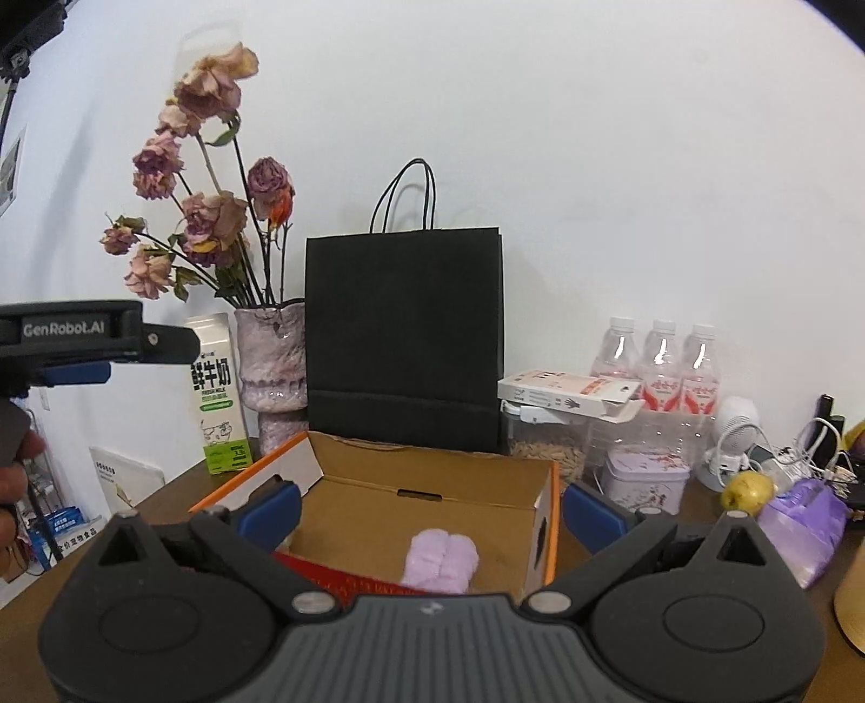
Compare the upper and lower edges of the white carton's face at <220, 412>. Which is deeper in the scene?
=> the lower edge
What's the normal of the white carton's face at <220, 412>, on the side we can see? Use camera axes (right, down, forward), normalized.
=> (0.43, 0.16, -0.89)
